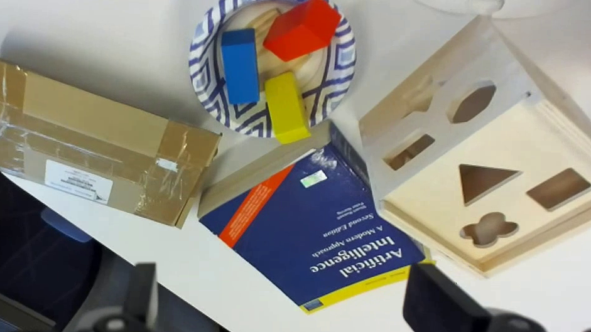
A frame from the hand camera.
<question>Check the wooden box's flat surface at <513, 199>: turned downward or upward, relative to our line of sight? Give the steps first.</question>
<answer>Normal (right, down, forward): [-0.02, 0.63, -0.78]
Result: Downward.</answer>
